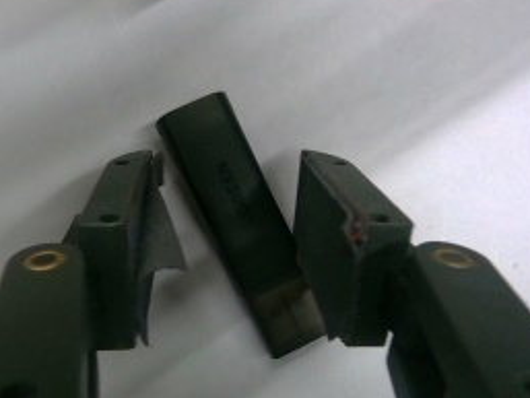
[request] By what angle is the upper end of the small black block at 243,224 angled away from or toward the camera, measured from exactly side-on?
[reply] Toward by 1°.
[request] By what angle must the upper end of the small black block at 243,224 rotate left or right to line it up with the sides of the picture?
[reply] Turn it right by 25°.
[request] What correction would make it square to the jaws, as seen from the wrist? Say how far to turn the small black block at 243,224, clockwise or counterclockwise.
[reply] Turn it clockwise by 26°.
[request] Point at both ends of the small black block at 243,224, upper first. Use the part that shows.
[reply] 186,104 and 301,348
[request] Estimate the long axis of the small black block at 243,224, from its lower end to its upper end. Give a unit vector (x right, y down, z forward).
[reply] [-0.42, -0.91, 0.01]
